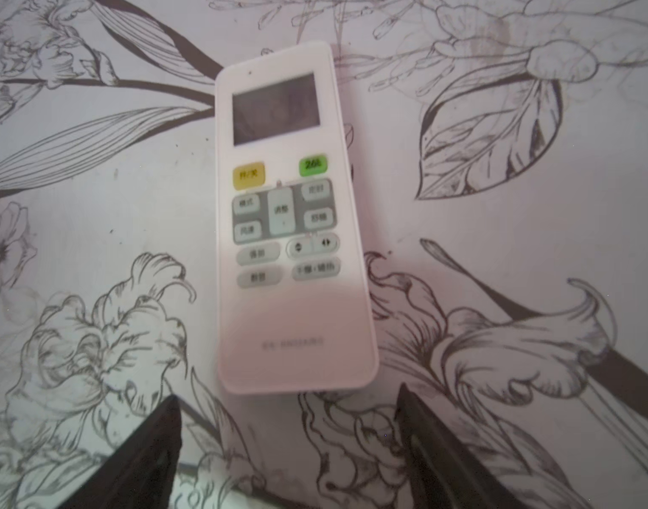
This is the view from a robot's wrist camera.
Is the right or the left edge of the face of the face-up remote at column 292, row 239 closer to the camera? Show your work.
Normal (right, down, forward): (-0.14, -0.23, -0.96)
Result: Right
